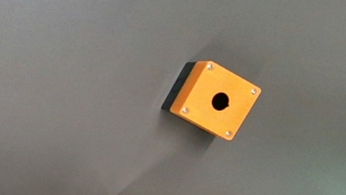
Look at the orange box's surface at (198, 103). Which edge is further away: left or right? right
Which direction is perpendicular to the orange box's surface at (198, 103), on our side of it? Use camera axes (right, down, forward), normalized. [0.38, 0.07, -0.92]
